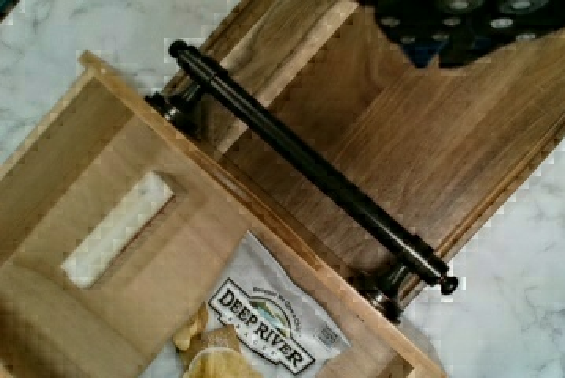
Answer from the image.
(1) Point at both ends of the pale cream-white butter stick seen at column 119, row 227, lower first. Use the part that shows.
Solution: column 72, row 281 and column 163, row 178
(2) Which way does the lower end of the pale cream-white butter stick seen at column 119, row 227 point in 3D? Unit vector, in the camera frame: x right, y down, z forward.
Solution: (-0.66, 0.75, 0.09)
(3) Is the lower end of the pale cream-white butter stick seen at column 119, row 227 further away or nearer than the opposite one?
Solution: Further away
